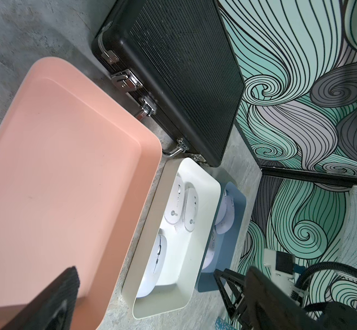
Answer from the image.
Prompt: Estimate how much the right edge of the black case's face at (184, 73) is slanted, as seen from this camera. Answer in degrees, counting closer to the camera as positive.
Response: -53

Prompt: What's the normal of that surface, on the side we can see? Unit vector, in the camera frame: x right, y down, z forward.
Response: x=0.77, y=0.12, z=-0.62

